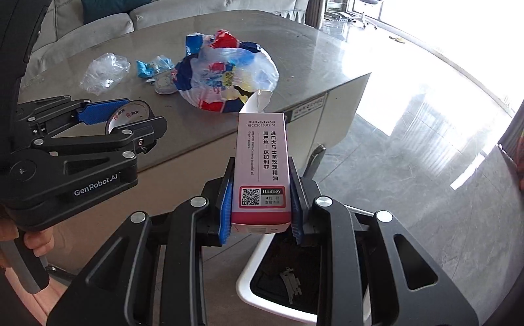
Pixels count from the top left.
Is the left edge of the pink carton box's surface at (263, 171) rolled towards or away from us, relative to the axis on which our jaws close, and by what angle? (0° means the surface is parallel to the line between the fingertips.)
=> 0 degrees
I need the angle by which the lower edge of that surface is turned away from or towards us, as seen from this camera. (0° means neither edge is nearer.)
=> 25 degrees towards
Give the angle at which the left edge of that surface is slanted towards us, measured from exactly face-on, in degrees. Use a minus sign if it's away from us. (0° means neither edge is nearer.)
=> 0
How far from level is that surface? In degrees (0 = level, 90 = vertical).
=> 9 degrees
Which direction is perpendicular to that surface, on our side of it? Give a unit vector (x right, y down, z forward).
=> [0.00, -0.46, -0.89]
